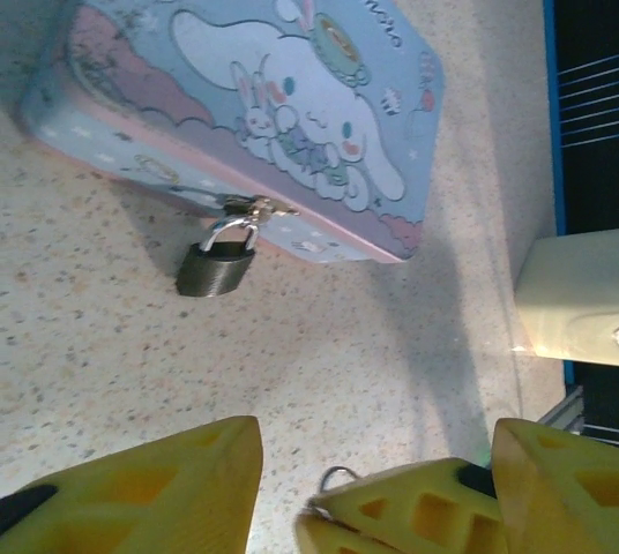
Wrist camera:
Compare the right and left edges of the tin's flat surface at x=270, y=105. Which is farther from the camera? Right
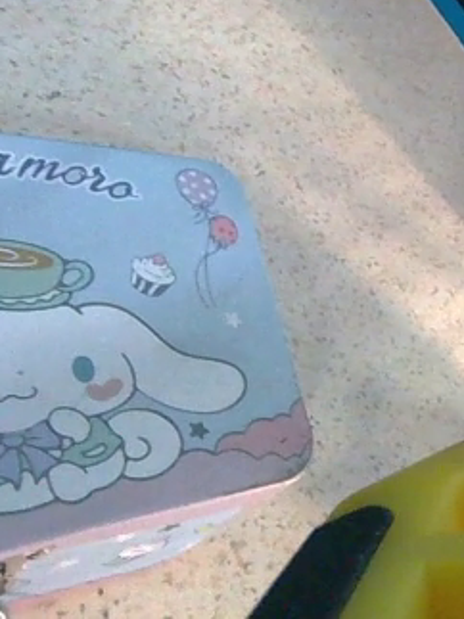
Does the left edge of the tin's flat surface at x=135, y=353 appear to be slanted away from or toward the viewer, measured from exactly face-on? Toward
